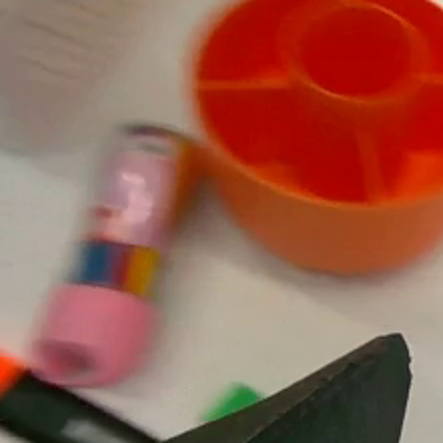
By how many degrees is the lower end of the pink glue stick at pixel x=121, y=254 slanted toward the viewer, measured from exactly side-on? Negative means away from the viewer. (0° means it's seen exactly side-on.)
21

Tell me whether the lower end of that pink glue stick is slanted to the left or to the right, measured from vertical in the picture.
to the left

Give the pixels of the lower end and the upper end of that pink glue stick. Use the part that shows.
x=79, y=387 and x=161, y=127

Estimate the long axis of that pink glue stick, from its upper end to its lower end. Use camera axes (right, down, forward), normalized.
(-0.21, 0.89, -0.41)

